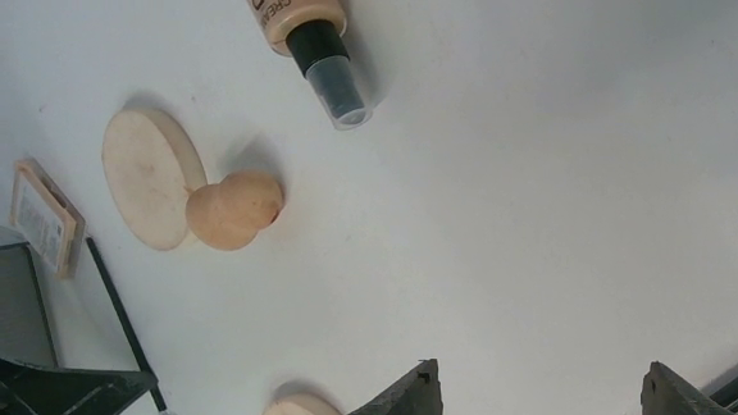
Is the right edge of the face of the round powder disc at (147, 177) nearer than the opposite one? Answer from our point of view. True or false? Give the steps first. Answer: Normal (right, down, forward): x=-0.68, y=0.14, z=-0.72
Result: true
